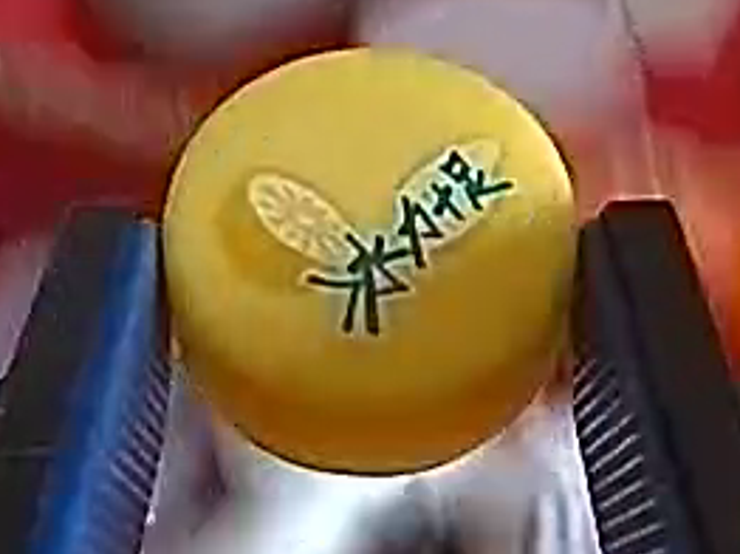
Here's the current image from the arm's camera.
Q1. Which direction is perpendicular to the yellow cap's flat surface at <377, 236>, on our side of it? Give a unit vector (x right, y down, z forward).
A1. [0.00, -0.39, -0.92]

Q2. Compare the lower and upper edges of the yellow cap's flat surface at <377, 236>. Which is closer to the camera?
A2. lower

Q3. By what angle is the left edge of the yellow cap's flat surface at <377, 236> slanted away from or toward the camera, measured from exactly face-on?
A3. 0°

